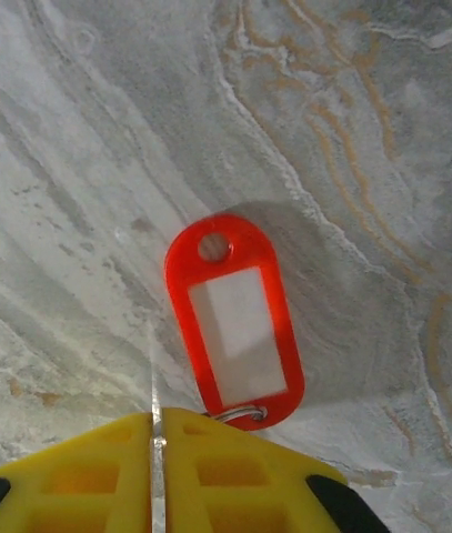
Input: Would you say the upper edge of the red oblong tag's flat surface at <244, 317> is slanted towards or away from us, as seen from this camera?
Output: Towards
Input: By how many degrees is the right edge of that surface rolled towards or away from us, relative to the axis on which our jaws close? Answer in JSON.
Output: {"direction": "away", "degrees": 3}
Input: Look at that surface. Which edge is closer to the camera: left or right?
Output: The left edge
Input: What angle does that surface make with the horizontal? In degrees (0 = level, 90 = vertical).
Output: 0 deg
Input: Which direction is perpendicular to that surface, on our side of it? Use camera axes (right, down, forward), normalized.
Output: (0.21, 0.35, -0.91)
